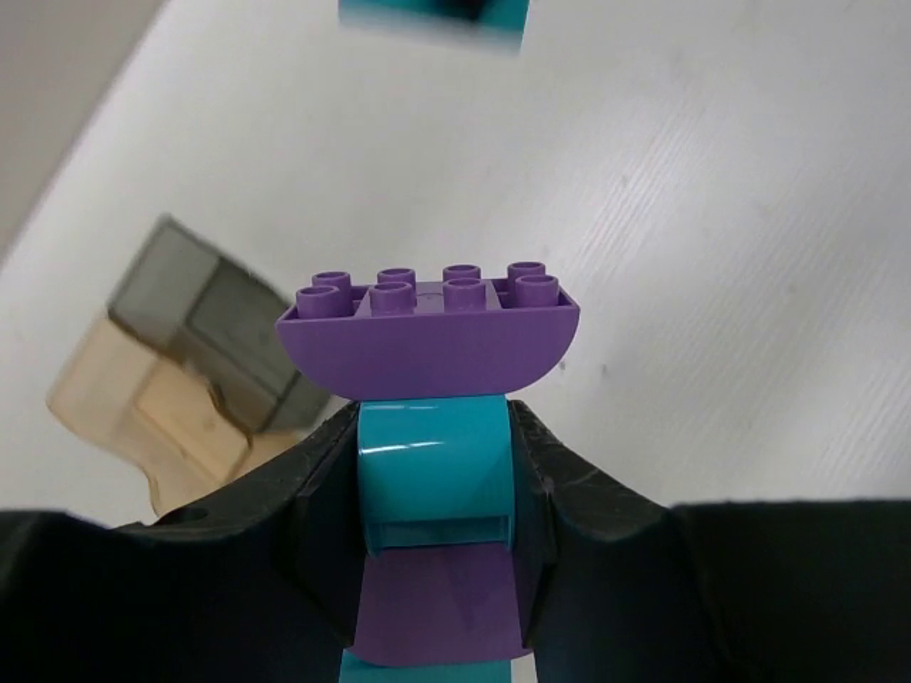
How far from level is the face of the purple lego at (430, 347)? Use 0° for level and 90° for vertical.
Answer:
40°
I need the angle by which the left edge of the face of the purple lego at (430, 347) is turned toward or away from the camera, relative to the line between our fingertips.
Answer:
2° toward
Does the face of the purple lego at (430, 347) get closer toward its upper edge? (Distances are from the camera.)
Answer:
Yes
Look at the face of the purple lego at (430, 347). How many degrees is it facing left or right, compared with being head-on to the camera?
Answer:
0°
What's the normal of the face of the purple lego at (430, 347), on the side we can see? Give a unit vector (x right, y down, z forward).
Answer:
(0.03, 0.44, -0.90)
